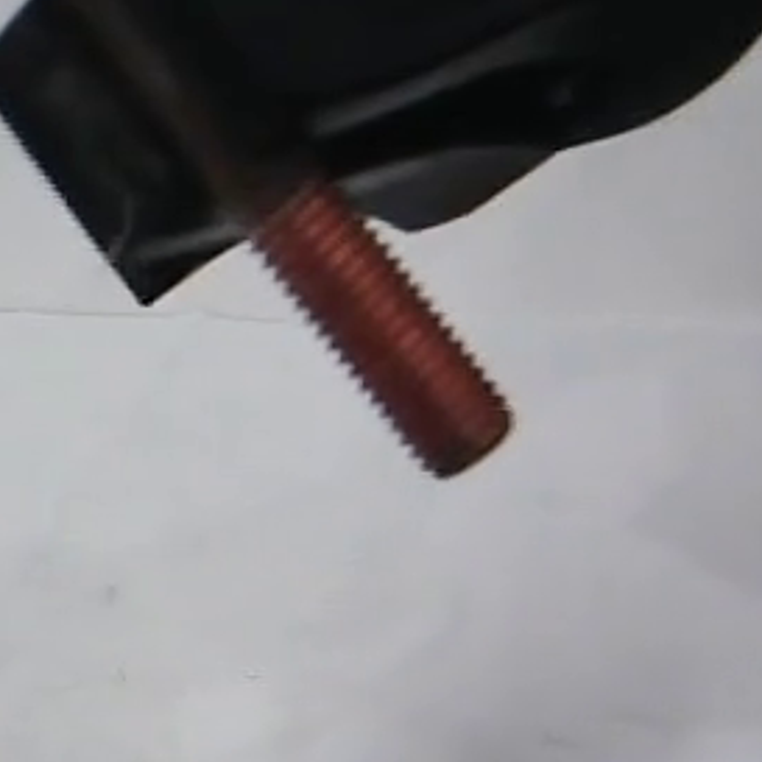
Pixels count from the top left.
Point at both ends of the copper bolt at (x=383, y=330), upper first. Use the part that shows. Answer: (x=281, y=204) and (x=484, y=454)
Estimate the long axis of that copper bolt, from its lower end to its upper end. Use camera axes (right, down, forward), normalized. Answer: [-0.62, -0.75, -0.23]
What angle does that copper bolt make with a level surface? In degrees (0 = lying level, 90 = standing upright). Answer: 54 degrees
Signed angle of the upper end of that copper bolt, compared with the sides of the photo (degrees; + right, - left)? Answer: -39
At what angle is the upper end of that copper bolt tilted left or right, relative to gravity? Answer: Left by 36 degrees
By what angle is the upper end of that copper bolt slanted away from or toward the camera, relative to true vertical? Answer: Away by 6 degrees
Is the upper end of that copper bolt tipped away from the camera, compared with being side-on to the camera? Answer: No
